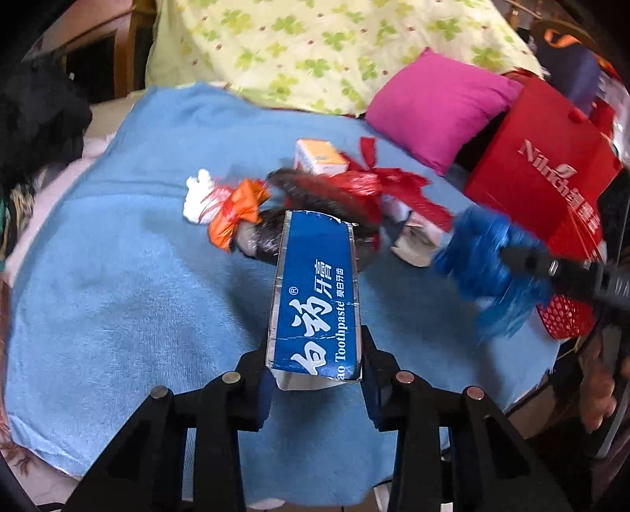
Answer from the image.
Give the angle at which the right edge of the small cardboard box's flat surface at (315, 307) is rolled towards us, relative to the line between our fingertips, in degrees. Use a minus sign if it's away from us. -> -8
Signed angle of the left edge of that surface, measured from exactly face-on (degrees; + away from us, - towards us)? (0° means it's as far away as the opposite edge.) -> -10
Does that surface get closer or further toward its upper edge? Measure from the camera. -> Further.
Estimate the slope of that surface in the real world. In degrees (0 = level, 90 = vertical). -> 3°.
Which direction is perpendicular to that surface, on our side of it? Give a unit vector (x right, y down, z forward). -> x=0.15, y=-0.62, z=-0.77
